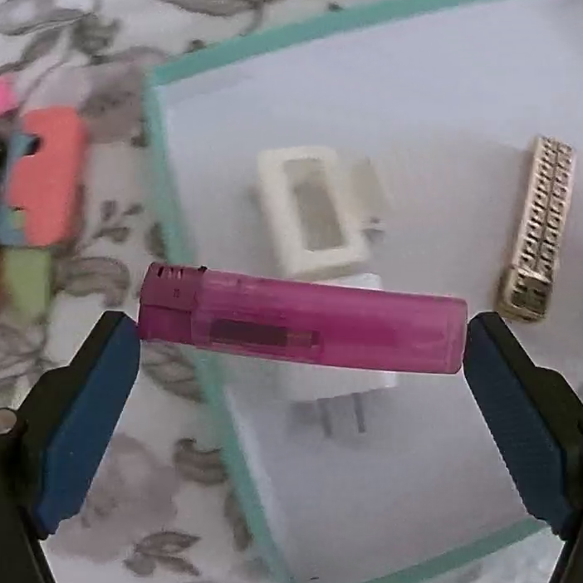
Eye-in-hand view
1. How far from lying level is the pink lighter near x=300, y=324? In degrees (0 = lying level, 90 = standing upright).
4°
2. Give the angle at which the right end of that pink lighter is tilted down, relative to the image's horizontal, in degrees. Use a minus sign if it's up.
6
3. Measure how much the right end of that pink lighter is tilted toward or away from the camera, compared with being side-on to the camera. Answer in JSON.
{"direction": "none", "degrees": 0}
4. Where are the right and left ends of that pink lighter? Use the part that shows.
x=464, y=338 and x=138, y=301
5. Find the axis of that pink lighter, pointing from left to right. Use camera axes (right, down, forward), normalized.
(0.99, 0.12, -0.03)
